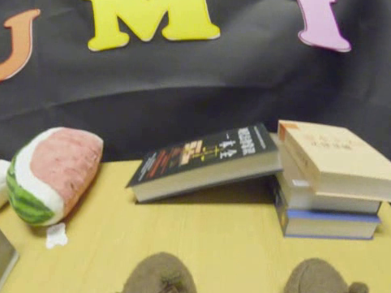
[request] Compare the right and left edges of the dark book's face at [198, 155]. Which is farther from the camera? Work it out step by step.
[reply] Normal (right, down, forward): x=-0.34, y=-0.89, z=-0.32
Result: Left
